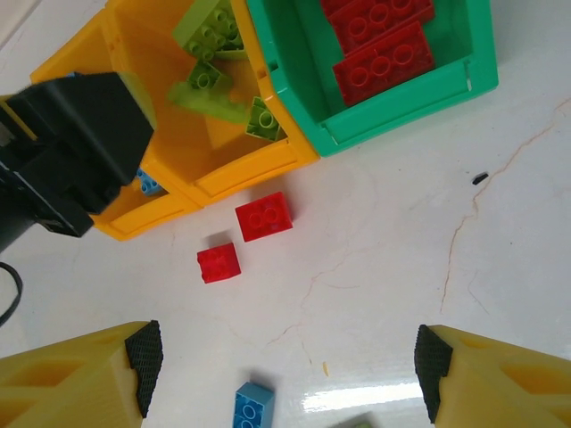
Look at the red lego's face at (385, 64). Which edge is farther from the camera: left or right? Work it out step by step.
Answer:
Normal (right, down, forward): (-0.43, 0.14, -0.89)
Result: Left.
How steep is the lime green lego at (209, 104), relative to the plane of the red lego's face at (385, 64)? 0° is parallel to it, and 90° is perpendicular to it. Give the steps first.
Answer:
Ends: right (247, 116); left (169, 91)
Axis, left to right (right, down, forward): (0.95, 0.31, -0.03)
Other normal: (-0.43, 0.14, -0.89)
Result: 19°.
